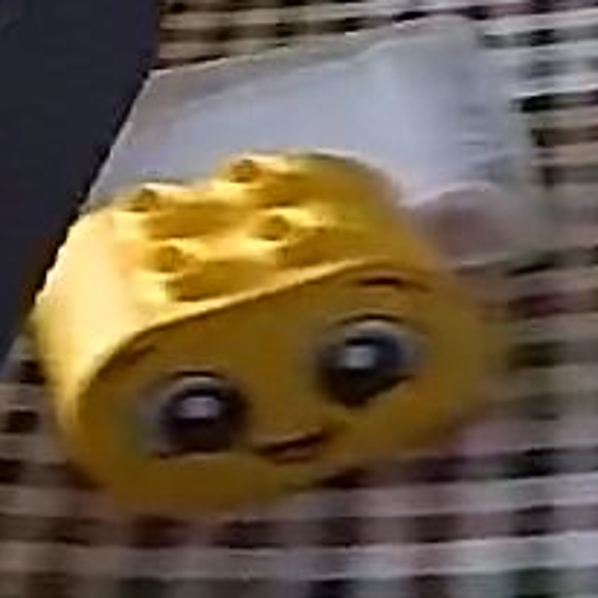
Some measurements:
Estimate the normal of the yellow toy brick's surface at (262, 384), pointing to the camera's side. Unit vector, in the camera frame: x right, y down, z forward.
[0.25, 0.55, -0.80]
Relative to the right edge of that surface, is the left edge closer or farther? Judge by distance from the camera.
Closer
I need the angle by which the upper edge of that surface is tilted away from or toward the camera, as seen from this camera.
Toward by 37 degrees
